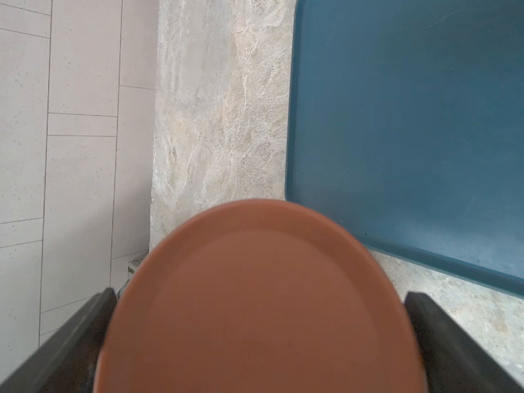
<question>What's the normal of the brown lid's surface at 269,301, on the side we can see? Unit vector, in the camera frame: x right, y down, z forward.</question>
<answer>[-0.13, -0.20, -0.97]</answer>
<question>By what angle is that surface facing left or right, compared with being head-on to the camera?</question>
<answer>6 degrees left</answer>
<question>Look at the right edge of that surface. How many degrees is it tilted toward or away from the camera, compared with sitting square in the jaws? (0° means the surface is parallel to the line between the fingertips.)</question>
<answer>8 degrees toward</answer>
